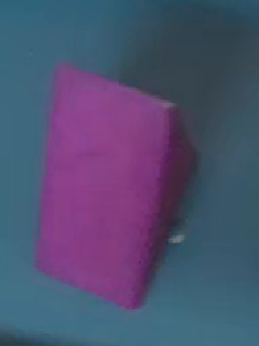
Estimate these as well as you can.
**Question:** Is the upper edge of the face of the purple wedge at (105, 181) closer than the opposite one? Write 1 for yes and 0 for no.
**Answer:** 1

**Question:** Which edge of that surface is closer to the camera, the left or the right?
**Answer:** right

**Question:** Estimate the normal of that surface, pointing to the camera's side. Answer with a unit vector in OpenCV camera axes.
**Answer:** (-0.35, 0.44, -0.83)

